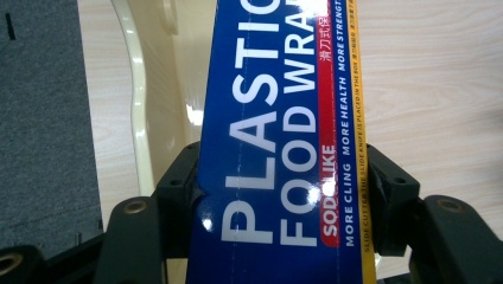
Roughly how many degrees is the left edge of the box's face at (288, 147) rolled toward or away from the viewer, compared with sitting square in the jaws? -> 0 deg
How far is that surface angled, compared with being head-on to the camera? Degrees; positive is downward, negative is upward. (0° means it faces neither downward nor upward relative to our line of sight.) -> -15
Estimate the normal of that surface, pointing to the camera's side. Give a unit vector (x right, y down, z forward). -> (-0.01, -0.28, -0.96)
